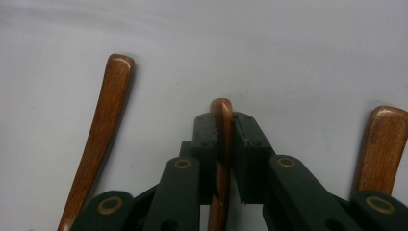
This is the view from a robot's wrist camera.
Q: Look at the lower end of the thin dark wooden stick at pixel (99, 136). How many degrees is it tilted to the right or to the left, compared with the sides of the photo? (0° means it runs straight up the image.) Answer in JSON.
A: {"direction": "left", "degrees": 19}
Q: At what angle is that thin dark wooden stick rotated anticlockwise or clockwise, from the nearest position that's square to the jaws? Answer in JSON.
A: {"direction": "clockwise", "degrees": 19}
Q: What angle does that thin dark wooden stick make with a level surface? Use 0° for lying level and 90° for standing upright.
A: 3°
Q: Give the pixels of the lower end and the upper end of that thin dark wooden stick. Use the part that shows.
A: (67, 230) and (127, 57)
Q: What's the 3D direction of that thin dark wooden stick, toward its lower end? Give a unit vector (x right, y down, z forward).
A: (-0.32, 0.95, -0.01)
